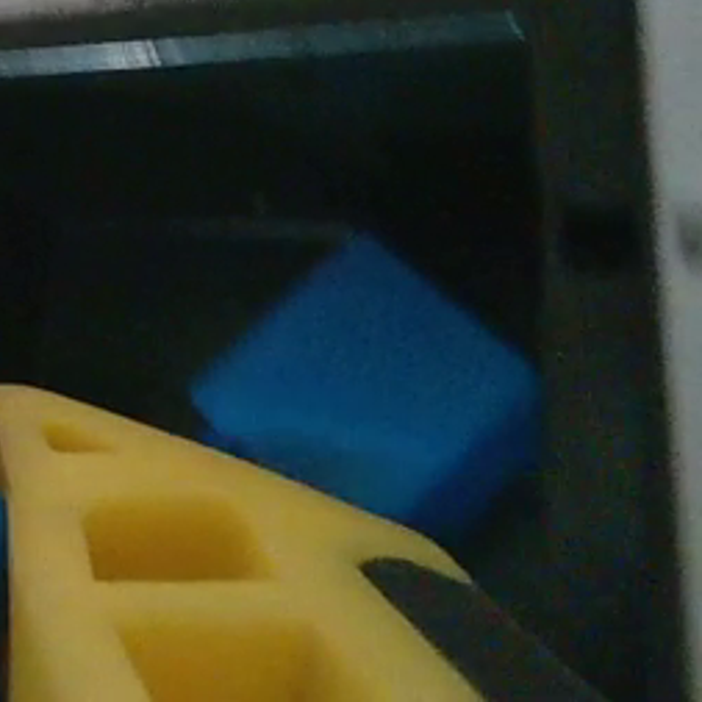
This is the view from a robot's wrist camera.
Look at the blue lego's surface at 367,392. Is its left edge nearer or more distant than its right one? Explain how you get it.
Normal (right, down, forward): [-0.24, -0.20, -0.95]
Result: more distant
